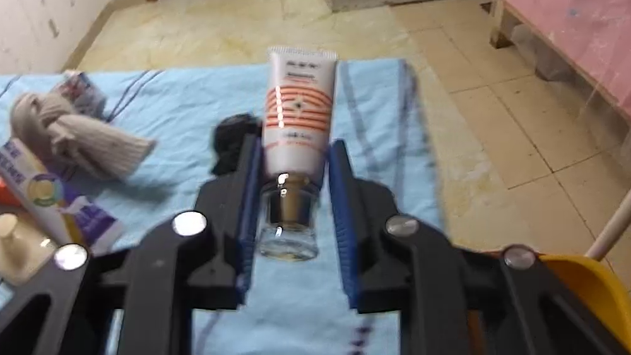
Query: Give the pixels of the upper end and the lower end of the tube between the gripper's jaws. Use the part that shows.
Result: (301, 49) and (287, 259)
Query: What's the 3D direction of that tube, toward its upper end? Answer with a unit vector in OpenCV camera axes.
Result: x=0.04, y=-0.93, z=0.36
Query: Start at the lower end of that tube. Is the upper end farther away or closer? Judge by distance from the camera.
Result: farther away
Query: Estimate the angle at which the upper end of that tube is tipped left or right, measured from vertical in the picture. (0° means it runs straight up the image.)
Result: 4° right
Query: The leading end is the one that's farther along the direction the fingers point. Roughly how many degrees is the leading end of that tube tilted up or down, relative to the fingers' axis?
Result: 37° up
